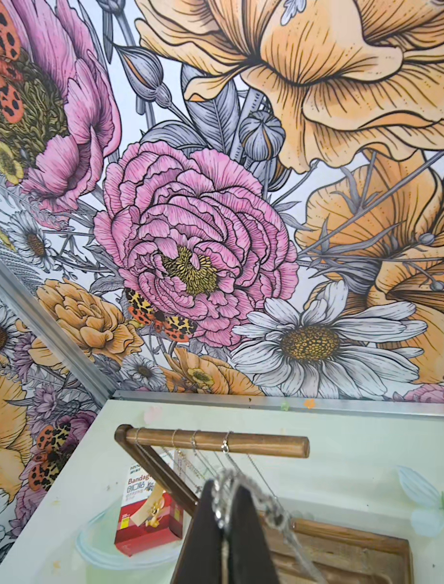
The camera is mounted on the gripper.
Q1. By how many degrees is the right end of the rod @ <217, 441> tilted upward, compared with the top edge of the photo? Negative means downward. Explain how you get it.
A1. Ends: right <309, 448>; left <125, 435>
Result: -4

